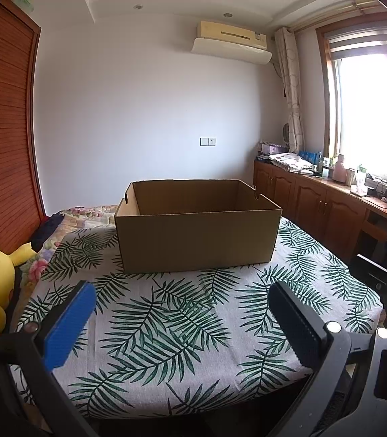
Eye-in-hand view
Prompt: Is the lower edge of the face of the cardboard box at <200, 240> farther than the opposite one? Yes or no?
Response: yes

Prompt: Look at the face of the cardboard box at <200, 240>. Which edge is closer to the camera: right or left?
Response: the left edge

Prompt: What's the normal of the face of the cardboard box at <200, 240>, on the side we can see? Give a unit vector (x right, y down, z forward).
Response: x=0.17, y=0.44, z=-0.88

